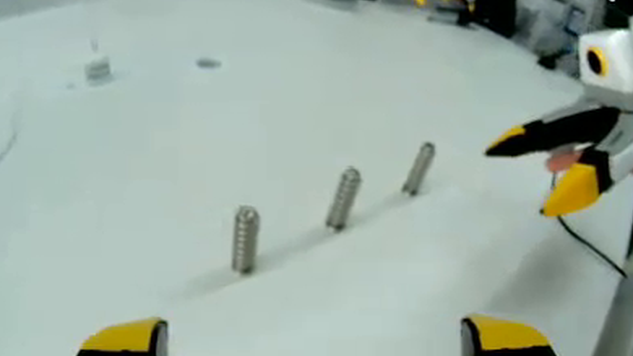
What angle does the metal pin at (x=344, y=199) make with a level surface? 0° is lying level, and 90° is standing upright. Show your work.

Ends: upper (x=356, y=169); lower (x=332, y=229)
Axis, lower to upper (right, down, forward): [0.23, -0.76, -0.61]
Up: [0.20, -0.75, -0.63]
Result: 88°

